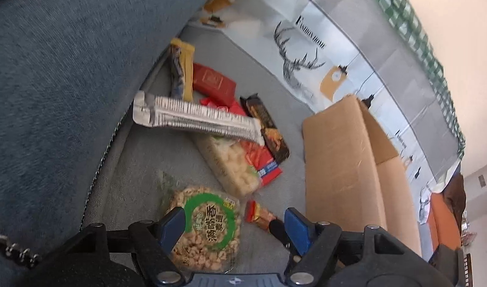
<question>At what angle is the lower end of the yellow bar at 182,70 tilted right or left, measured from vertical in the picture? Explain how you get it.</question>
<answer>Ends: lower 182,102; upper 183,38
Result: 1 degree left</answer>
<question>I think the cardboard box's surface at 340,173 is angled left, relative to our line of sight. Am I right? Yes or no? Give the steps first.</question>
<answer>Normal (right, down, forward): (-0.79, -0.44, -0.43)
Result: yes</answer>
